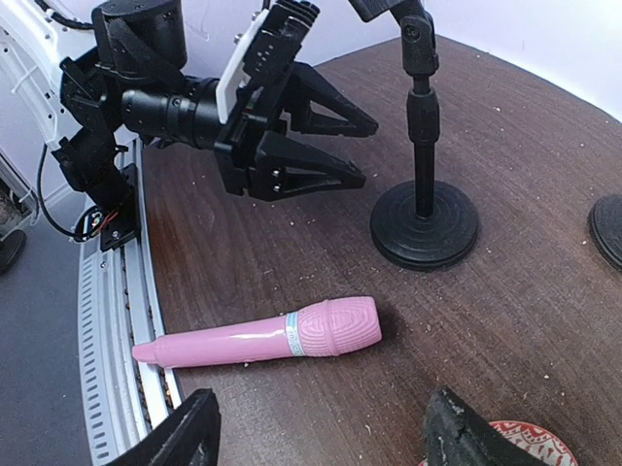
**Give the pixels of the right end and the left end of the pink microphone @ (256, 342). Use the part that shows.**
(378, 319) and (132, 355)

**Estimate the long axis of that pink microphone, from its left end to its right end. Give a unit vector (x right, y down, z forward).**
(0.95, -0.25, -0.20)

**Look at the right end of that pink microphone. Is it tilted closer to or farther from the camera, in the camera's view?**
Closer to the camera.

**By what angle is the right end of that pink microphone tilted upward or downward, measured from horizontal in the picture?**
8° upward.

